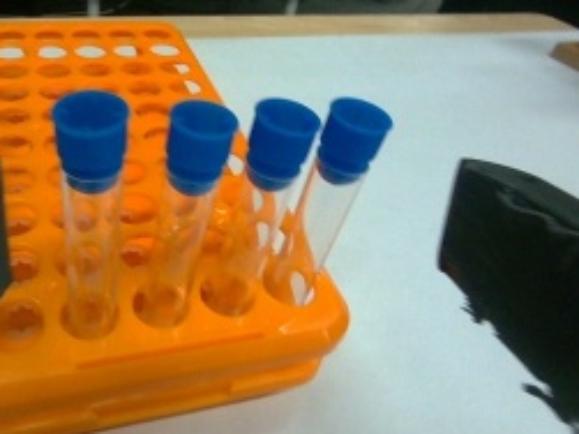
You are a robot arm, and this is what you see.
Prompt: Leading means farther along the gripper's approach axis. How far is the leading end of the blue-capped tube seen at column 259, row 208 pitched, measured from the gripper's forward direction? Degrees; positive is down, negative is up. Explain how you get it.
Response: Ends: lower column 225, row 315; upper column 292, row 101
Axis, upper to lower (right, down, forward): (-0.25, 0.67, 0.70)
Fingers: (-0.20, -0.40, 0.90)
Result: 65

